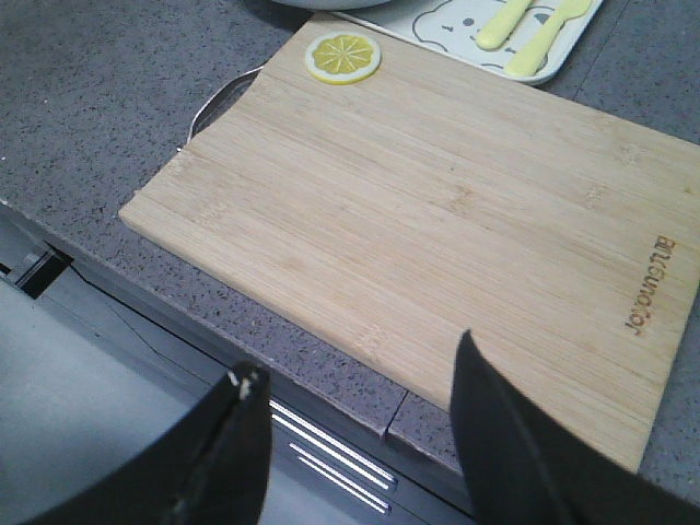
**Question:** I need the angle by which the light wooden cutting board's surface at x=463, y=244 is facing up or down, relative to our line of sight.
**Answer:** Up by 32 degrees

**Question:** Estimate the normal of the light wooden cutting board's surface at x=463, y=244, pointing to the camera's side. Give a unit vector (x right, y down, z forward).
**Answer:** (-0.04, -0.50, -0.87)

